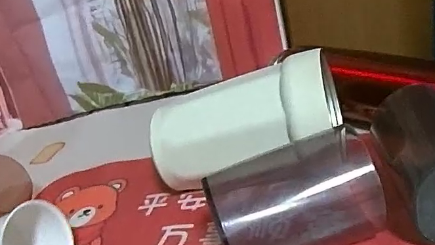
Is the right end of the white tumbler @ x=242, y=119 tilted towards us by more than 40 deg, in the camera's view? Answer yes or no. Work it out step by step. Ends: right x=334, y=81; left x=152, y=161
Axis, left to right (right, down, forward): [0.85, -0.38, -0.37]
Result: no
